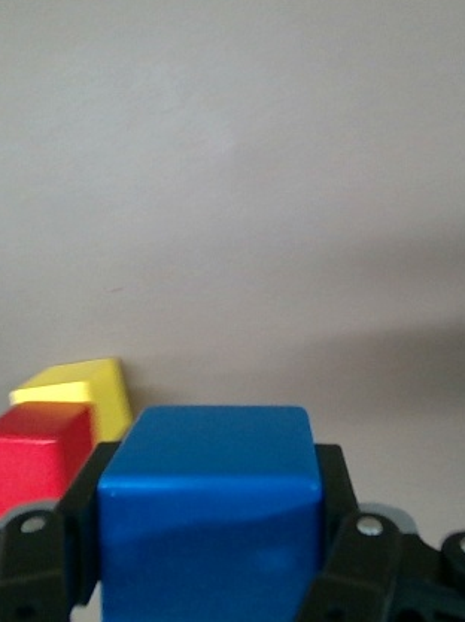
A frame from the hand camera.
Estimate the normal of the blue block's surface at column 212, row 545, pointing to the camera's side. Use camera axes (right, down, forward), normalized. x=-0.05, y=0.16, z=-0.99
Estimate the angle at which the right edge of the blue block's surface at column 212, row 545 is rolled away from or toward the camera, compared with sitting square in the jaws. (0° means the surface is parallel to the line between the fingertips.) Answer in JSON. {"direction": "toward", "degrees": 1}
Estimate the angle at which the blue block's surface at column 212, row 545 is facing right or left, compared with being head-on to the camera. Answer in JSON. {"direction": "left", "degrees": 5}
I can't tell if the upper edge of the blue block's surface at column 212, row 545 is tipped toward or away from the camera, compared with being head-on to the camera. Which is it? toward
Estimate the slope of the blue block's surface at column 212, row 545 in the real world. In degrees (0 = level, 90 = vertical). 9 degrees
